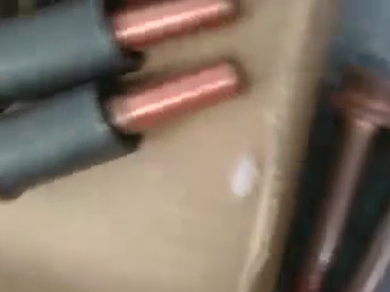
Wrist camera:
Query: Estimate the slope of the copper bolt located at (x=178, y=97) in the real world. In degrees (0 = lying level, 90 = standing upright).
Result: 7 degrees
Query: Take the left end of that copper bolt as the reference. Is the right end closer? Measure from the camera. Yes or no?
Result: yes
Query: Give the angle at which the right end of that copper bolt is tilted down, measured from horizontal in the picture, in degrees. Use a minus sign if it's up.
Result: -20
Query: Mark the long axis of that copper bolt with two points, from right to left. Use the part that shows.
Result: (x=242, y=73) and (x=110, y=121)
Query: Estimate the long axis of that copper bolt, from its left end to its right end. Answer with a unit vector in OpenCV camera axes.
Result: (0.90, -0.36, -0.26)
